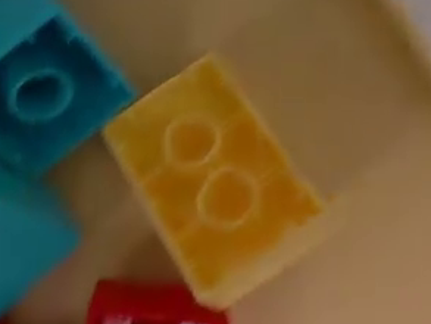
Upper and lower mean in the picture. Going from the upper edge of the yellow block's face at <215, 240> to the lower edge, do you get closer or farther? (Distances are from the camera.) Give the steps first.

Normal (right, down, forward): x=-0.27, y=-0.40, z=-0.87
Result: Closer.

